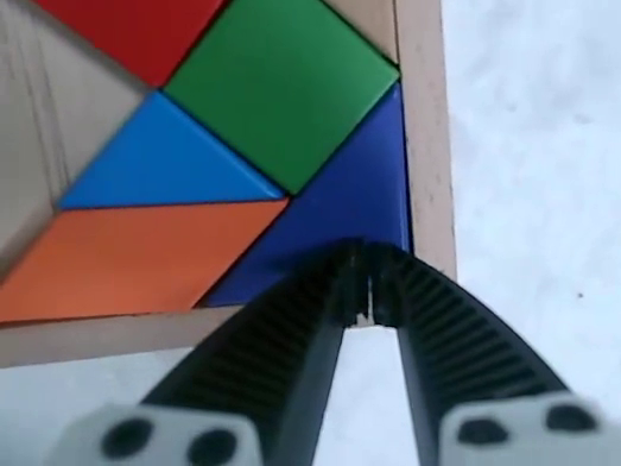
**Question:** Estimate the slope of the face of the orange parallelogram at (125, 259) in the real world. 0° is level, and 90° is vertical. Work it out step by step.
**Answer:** Normal (right, down, forward): x=-0.03, y=0.41, z=-0.91
Up: x=-0.09, y=0.32, z=-0.94
Result: 7 deg

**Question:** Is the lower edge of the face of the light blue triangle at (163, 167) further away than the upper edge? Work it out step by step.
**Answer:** Normal (right, down, forward): x=-0.06, y=0.40, z=-0.92
Result: Yes

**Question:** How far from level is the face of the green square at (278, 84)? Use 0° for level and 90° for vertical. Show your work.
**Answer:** Normal (right, down, forward): x=-0.06, y=0.38, z=-0.92
Up: x=-0.09, y=0.32, z=-0.94
Result: 4 deg

